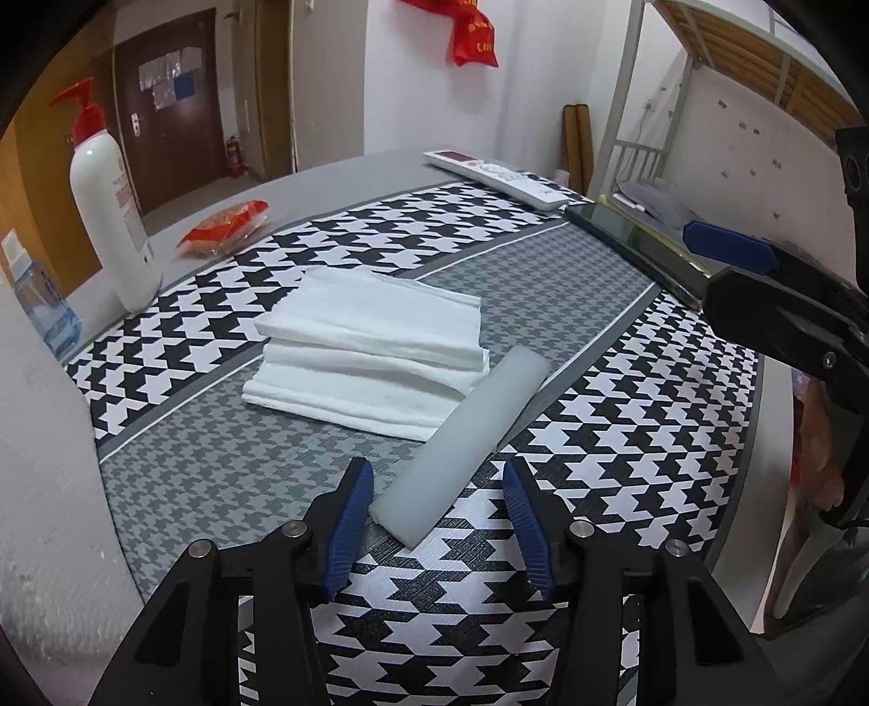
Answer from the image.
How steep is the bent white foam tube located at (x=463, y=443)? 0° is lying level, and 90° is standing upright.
0°
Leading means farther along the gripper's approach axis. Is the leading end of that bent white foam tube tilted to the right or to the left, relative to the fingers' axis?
to the right
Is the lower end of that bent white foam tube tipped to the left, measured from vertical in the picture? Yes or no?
yes
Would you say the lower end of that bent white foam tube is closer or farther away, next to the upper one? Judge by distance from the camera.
closer
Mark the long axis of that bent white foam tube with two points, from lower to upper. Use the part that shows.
(x=387, y=531) and (x=536, y=351)
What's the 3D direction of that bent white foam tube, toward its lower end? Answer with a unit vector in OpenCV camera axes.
x=-0.62, y=0.57, z=-0.54
